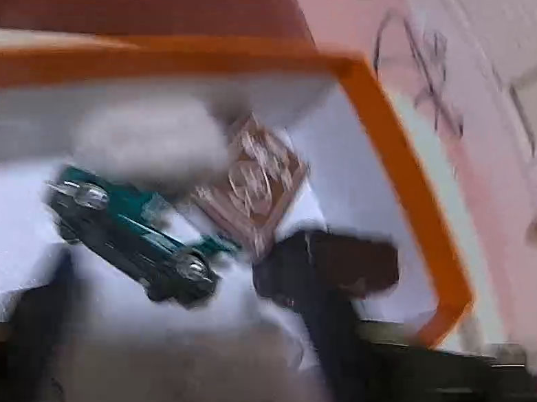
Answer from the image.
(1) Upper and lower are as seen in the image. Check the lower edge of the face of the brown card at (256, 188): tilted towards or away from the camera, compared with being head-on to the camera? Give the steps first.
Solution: Normal (right, down, forward): [0.53, -0.31, -0.79]
Result: Towards
